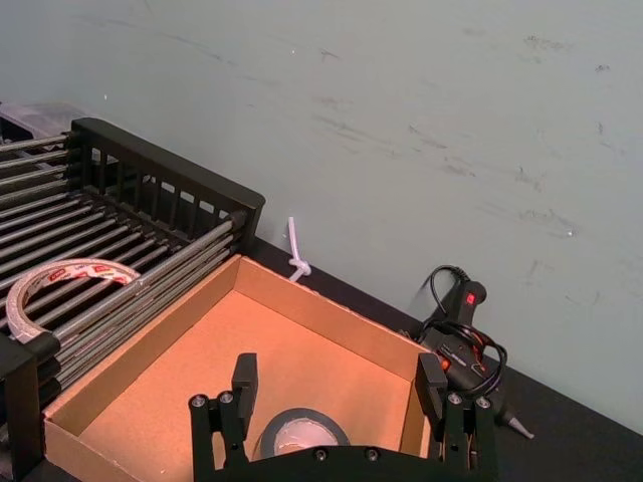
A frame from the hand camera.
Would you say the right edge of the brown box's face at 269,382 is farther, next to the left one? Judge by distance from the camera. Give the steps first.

Normal (right, down, forward): x=0.31, y=-0.82, z=-0.48
Result: Yes

